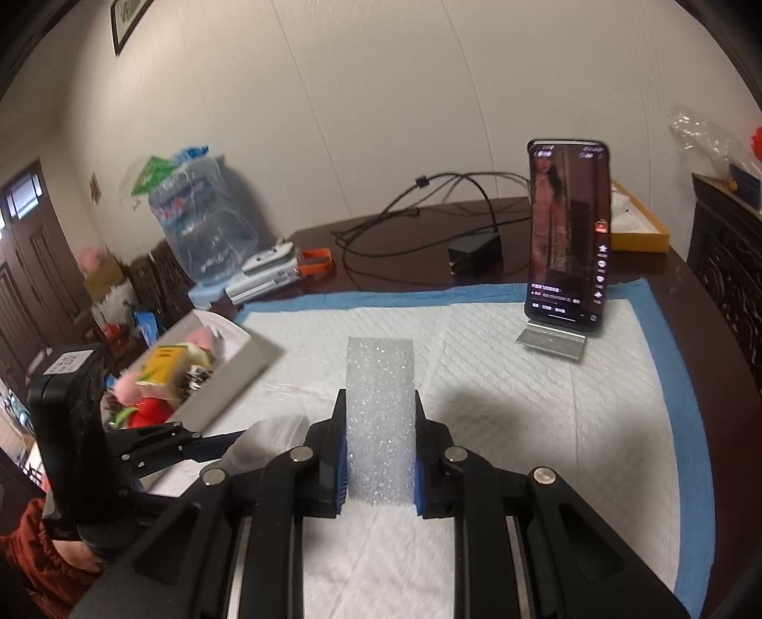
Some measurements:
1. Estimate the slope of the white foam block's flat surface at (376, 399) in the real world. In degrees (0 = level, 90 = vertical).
25 degrees.
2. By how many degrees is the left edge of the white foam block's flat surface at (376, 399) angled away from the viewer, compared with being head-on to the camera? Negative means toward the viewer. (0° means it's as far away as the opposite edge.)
8
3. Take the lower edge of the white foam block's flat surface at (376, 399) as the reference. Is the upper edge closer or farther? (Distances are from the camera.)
Farther.
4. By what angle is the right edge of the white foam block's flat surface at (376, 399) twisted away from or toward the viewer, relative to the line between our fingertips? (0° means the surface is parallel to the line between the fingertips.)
8 degrees toward the viewer.
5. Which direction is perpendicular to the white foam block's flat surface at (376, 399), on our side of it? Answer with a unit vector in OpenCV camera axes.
(-0.13, -0.53, -0.84)
